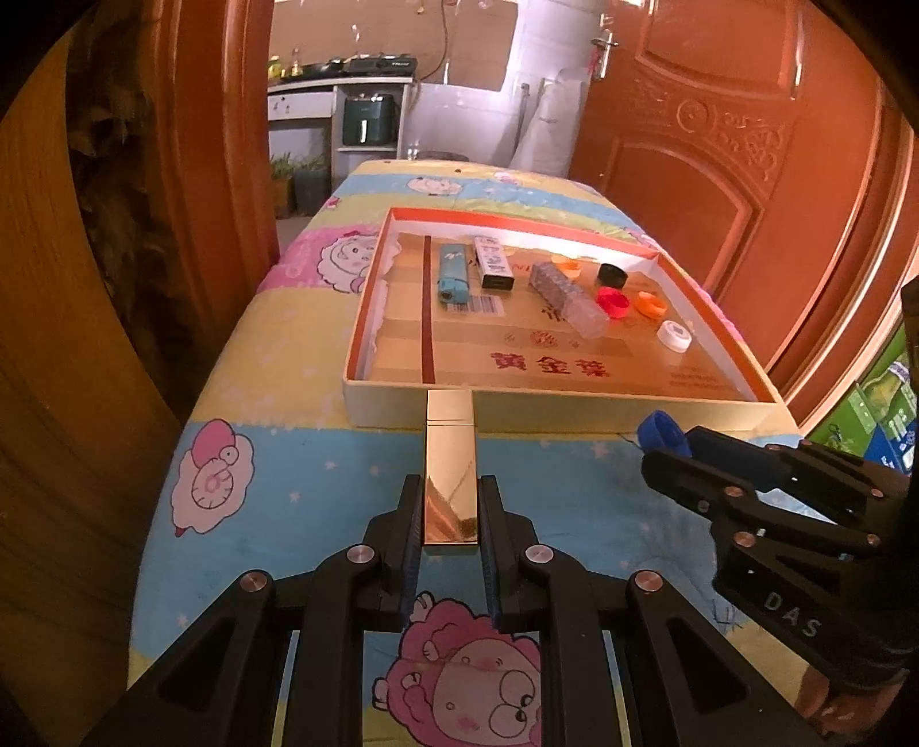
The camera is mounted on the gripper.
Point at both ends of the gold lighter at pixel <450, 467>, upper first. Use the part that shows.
<449, 389> and <451, 544>
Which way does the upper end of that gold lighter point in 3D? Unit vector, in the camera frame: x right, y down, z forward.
[-0.02, -0.82, 0.58]
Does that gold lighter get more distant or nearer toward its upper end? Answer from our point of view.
more distant
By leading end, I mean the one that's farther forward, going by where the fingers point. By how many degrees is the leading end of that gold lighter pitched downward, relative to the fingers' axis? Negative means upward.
-43
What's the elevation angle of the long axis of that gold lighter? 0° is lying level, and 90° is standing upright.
9°
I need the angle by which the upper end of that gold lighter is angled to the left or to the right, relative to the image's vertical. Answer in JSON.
{"direction": "left", "degrees": 1}
